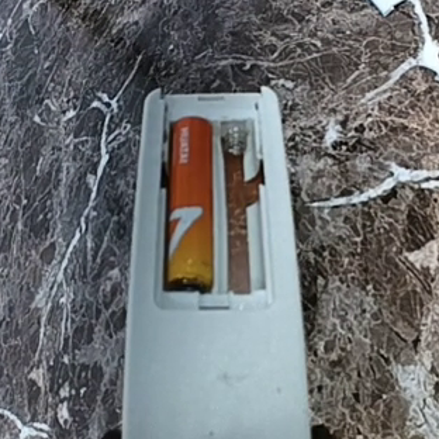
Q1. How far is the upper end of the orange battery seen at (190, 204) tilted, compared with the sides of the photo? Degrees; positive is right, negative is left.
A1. 0

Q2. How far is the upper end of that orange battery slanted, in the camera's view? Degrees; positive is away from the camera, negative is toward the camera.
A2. 32

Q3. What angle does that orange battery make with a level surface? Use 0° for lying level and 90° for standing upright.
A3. 7 deg

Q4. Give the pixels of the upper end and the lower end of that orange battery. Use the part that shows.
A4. (191, 117) and (190, 291)

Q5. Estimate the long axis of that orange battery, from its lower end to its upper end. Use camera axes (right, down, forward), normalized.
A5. (-0.03, -0.87, 0.49)

